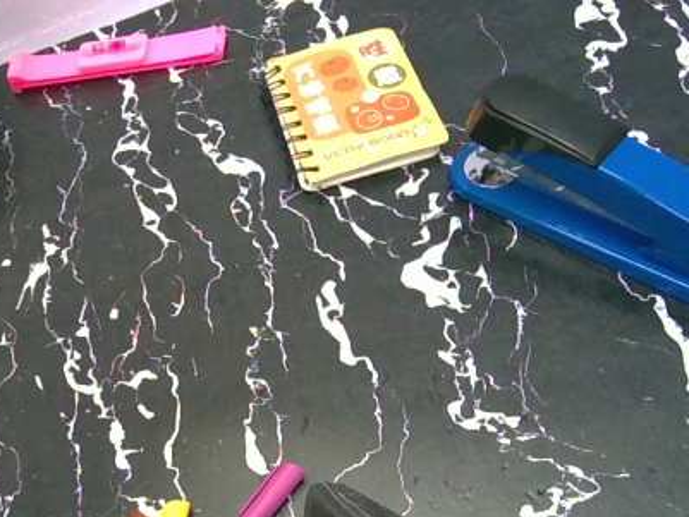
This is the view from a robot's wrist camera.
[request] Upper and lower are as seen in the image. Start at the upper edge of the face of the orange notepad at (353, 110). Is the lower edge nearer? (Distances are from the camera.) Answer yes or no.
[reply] Yes.
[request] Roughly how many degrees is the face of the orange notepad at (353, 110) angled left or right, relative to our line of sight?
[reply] 1° left.
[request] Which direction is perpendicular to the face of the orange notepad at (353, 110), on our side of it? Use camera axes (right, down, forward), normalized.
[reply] x=0.00, y=-0.58, z=-0.82
